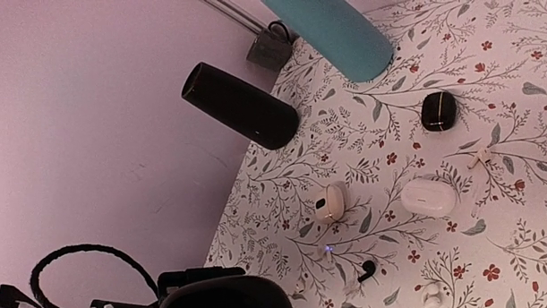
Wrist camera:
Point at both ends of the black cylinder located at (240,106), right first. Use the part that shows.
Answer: (293,136) and (187,78)
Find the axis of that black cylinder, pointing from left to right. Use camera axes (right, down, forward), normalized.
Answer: x=0.78, y=0.40, z=0.48
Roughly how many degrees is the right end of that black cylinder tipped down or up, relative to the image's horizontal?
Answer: Down by 29°
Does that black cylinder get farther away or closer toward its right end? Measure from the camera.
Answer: Farther away
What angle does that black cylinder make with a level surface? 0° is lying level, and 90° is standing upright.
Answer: 88°
